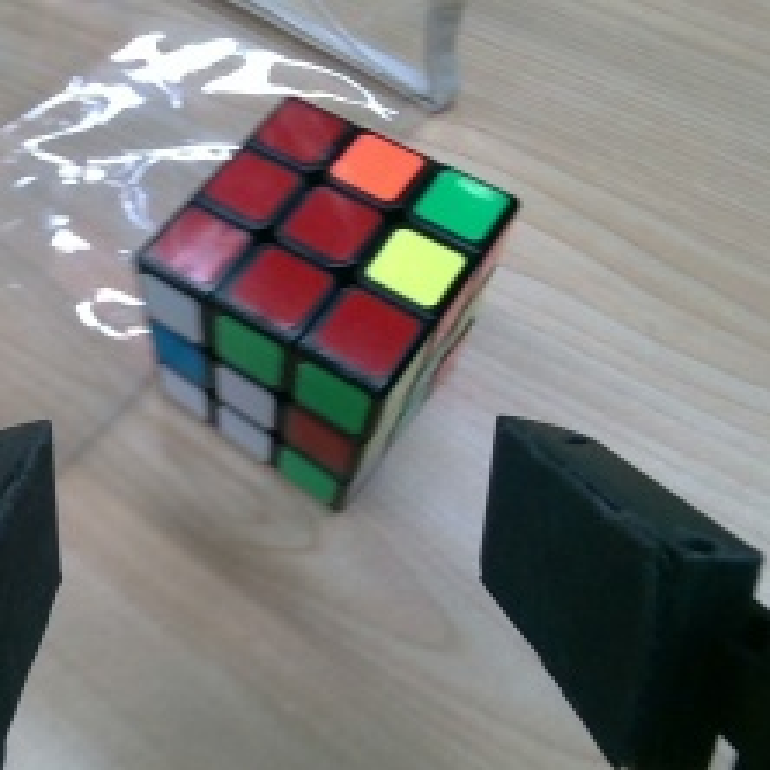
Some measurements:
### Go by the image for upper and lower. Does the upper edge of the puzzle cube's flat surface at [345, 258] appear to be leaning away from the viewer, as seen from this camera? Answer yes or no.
Yes

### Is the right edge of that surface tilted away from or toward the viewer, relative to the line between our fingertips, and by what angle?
3° toward the viewer

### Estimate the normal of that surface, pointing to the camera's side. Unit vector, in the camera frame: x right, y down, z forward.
[0.16, -0.46, -0.88]

